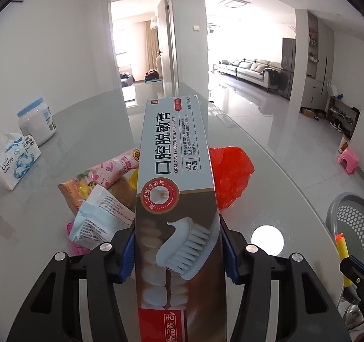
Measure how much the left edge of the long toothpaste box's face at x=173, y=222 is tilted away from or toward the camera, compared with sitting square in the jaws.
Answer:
Away from the camera by 6 deg
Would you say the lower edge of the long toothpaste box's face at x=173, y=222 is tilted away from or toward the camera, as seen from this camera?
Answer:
Toward the camera
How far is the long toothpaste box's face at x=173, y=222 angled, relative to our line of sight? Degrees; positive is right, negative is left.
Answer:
-7
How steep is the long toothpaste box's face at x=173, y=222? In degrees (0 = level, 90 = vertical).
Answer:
18 deg
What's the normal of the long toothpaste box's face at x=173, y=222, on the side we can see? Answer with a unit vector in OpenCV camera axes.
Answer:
(-0.07, -0.50, -0.86)
